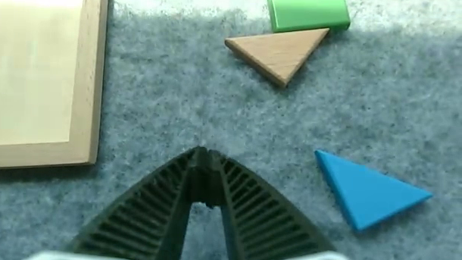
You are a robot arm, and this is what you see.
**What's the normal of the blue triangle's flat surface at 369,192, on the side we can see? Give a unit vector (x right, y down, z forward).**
[-0.01, -0.21, -0.98]

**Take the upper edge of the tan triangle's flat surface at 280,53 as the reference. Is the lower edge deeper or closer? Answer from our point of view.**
Closer

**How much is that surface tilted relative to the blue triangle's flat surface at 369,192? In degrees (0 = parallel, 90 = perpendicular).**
1°

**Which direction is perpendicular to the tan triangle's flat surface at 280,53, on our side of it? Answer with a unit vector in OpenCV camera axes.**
[-0.01, -0.19, -0.98]

